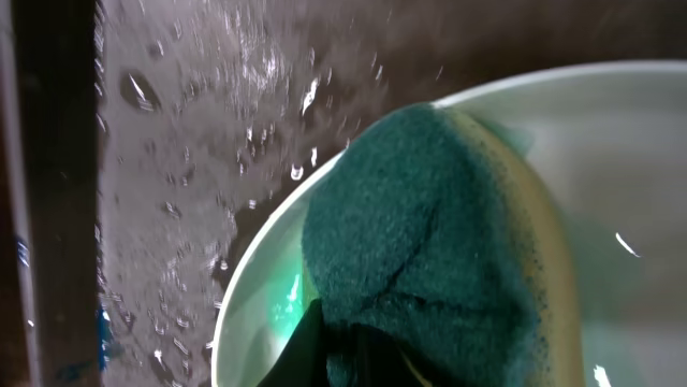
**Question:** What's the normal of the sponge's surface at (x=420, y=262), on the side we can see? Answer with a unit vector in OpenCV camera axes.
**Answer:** (-0.07, -0.04, -1.00)

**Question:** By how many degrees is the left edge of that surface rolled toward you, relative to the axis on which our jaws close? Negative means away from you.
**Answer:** -4

